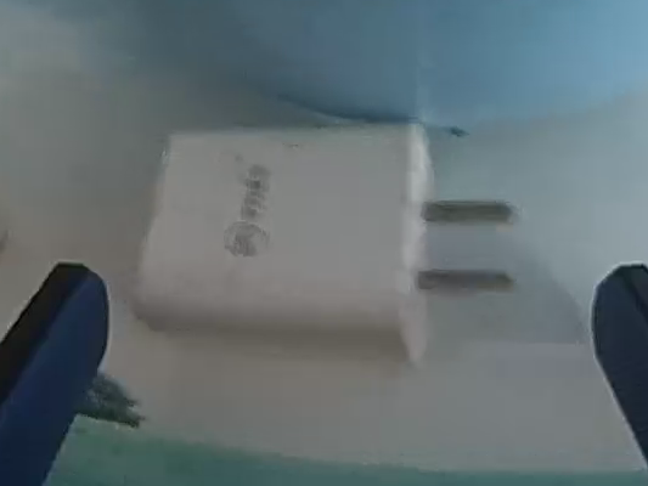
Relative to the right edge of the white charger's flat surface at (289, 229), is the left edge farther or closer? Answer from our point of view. farther
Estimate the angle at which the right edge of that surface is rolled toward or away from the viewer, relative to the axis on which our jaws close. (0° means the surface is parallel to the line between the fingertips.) toward the viewer by 10 degrees
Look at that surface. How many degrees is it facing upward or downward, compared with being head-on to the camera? upward by 23 degrees
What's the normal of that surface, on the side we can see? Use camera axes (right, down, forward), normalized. x=-0.20, y=-0.36, z=-0.91
